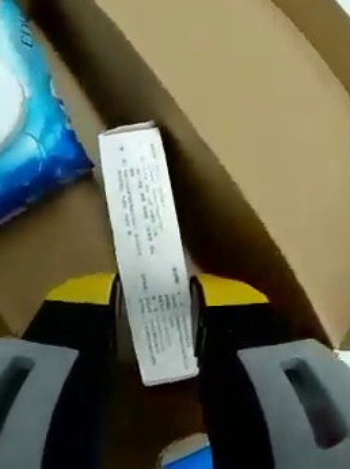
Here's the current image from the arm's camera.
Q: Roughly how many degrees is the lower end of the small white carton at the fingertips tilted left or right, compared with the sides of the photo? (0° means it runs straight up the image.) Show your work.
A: Ends: lower <173, 383>; upper <128, 124>
Result: 10° right.
